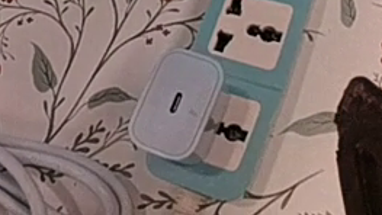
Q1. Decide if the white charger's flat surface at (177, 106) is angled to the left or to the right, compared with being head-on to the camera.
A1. to the left

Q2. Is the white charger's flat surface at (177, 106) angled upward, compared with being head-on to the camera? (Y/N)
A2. Y

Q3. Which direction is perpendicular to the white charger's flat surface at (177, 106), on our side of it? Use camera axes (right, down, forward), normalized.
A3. x=-0.13, y=-0.17, z=-0.98

